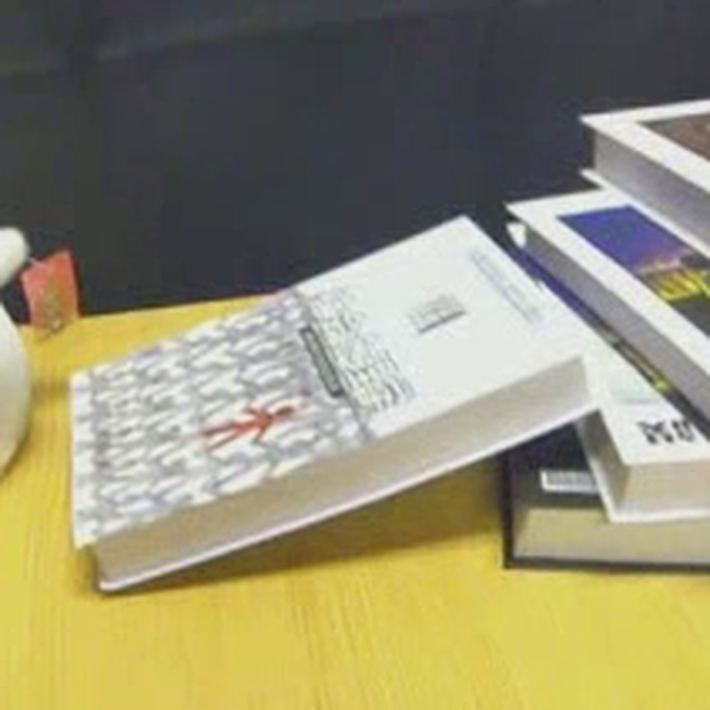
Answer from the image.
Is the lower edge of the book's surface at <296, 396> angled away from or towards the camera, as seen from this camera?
towards the camera
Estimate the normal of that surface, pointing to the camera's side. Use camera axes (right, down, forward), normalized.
x=-0.32, y=-0.78, z=-0.53
